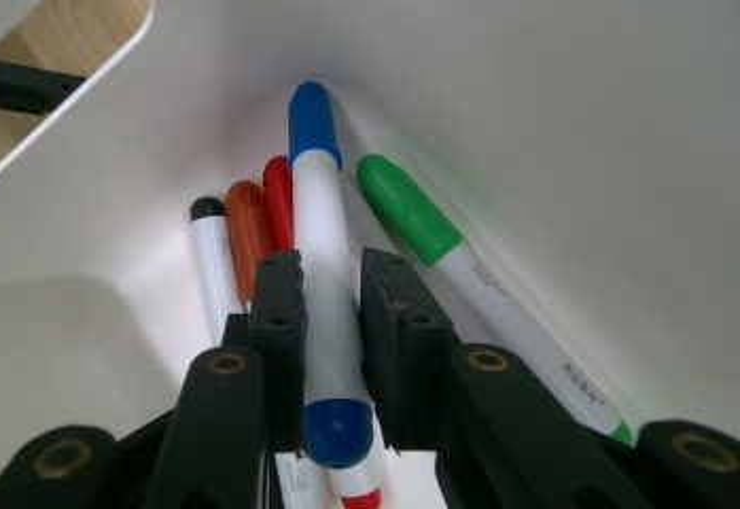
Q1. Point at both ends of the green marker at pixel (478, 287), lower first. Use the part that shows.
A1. (626, 445) and (360, 160)

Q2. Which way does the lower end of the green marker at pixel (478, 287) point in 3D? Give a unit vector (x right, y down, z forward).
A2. [0.67, 0.75, -0.02]

